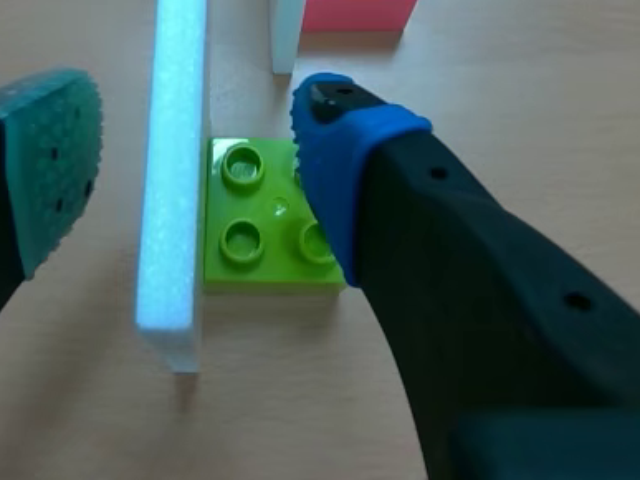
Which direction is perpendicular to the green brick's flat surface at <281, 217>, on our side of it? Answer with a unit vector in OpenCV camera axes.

[0.14, -0.12, -0.98]

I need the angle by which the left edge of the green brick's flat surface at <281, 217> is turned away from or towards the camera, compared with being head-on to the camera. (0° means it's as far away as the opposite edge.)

5 deg towards the camera

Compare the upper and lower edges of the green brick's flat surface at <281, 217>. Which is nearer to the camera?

the lower edge

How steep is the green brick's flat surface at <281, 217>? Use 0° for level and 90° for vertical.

5 deg

